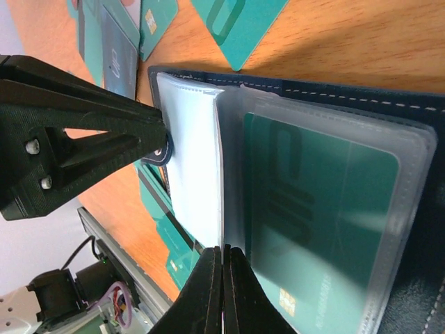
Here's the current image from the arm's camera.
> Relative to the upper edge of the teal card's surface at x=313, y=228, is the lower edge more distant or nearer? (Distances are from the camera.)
more distant
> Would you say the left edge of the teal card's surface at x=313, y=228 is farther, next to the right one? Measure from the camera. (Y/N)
Y
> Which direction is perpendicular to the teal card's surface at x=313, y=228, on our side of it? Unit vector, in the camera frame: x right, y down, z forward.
(-0.77, 0.31, -0.55)
